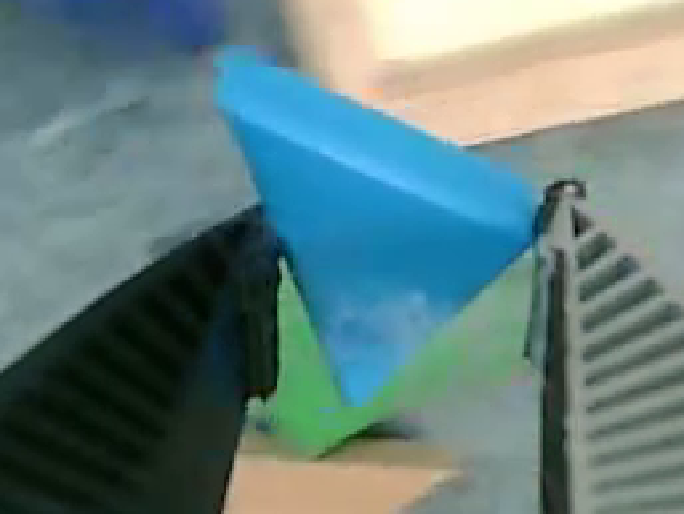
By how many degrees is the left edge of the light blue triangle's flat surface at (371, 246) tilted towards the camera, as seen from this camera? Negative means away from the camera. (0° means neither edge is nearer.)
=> -11
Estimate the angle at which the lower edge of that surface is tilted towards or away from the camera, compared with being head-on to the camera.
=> away from the camera by 50°
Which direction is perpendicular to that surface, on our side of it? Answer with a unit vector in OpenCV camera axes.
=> x=-0.14, y=0.77, z=-0.63
